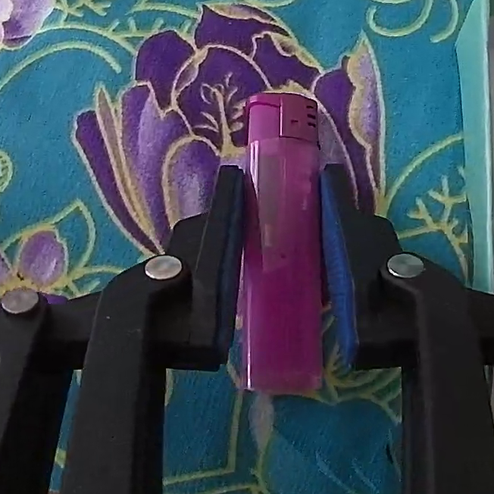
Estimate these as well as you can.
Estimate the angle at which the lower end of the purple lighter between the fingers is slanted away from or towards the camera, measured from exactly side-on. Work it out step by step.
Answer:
Ends: lower column 276, row 393; upper column 284, row 92
Axis, upper to lower (right, down, forward): (-0.04, 1.00, -0.07)
Result: 5° towards
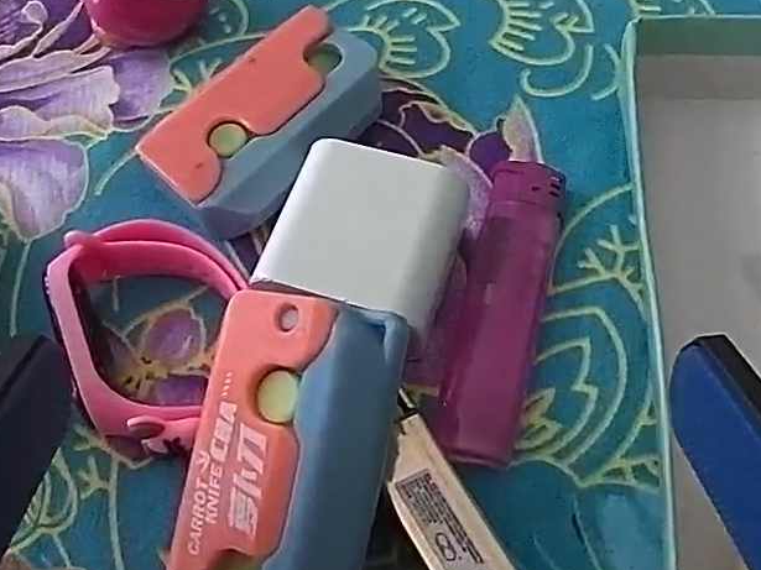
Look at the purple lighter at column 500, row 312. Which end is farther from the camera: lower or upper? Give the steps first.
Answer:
Ends: lower column 464, row 462; upper column 531, row 161
Axis, upper to lower (right, down, forward): (-0.27, 0.88, -0.38)
Result: upper
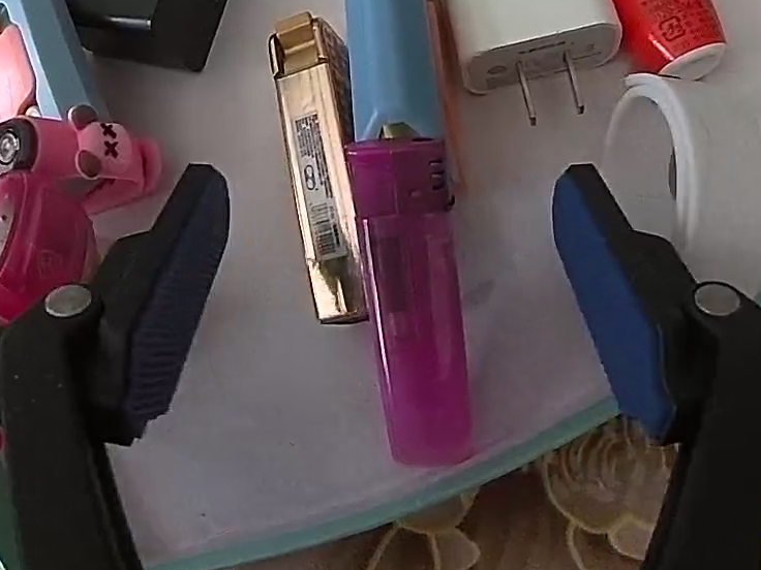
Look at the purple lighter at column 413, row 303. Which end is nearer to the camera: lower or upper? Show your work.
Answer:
Ends: upper column 390, row 138; lower column 437, row 466
Axis, lower to upper (right, down, forward): (-0.14, -0.91, -0.39)
Result: upper
